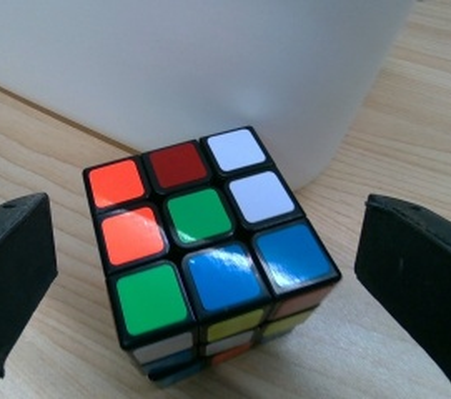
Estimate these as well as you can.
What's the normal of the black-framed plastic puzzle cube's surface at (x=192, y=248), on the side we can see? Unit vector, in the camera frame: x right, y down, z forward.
[0.06, -0.55, -0.83]
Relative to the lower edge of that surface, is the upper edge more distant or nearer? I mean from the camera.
More distant.
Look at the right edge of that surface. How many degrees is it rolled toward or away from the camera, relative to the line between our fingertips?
Toward by 3 degrees.
